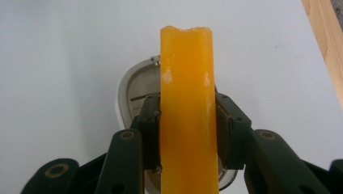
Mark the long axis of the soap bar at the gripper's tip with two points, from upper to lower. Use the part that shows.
<182, 25> and <193, 193>
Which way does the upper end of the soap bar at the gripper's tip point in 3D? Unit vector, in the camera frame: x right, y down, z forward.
(-0.05, -0.99, 0.12)
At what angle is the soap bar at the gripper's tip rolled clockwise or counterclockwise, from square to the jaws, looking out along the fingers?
counterclockwise by 4 degrees
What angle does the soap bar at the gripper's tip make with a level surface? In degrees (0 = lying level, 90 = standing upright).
2 degrees
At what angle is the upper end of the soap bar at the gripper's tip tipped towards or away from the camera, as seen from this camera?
away by 4 degrees
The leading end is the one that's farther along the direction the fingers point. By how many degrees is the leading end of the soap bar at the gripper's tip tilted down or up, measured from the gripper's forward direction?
up by 66 degrees
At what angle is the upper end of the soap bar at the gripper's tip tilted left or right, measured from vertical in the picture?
left by 4 degrees
